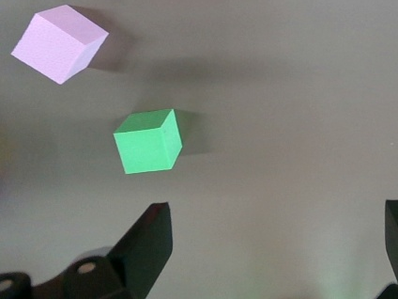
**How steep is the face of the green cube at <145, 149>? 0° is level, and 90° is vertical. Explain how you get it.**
Normal (right, down, forward): [-0.18, 0.49, -0.86]
Up: [-0.18, 0.51, -0.84]
Result: 2 degrees

